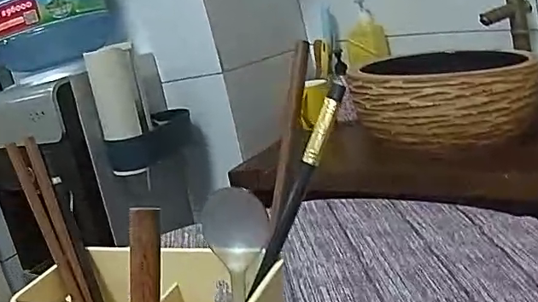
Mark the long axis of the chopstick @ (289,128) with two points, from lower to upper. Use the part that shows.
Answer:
(274,217) and (303,40)
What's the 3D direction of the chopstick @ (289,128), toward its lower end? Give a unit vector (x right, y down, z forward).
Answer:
x=-0.18, y=0.98, z=-0.11
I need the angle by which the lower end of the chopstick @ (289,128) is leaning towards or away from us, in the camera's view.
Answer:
9 degrees towards.
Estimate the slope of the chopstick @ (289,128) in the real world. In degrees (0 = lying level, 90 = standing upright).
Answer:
61 degrees.
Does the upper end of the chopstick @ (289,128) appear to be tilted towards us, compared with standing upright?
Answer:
No.
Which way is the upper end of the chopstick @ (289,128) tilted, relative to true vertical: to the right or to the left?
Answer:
Right.
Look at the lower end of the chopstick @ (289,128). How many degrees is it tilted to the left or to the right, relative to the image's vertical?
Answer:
9 degrees left.
